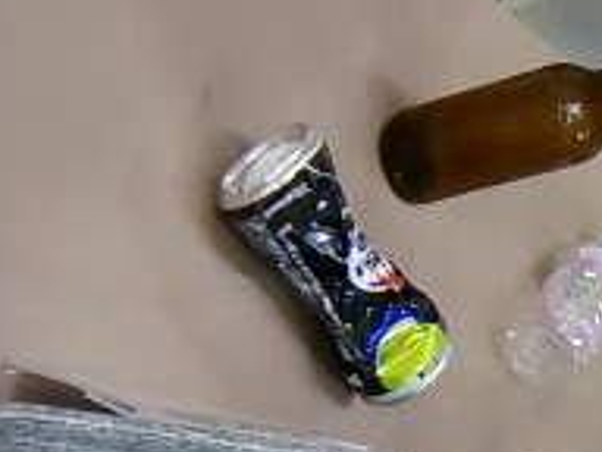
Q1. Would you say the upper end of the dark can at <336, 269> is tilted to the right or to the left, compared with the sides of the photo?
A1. Left

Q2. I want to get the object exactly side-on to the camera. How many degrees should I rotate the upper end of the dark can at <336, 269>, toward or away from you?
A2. Turn it away from me by 29 degrees

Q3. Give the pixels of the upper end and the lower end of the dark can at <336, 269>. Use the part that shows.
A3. <252, 148> and <423, 388>

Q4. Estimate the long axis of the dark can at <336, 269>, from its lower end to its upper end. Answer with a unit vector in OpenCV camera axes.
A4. (-0.53, -0.72, -0.44)

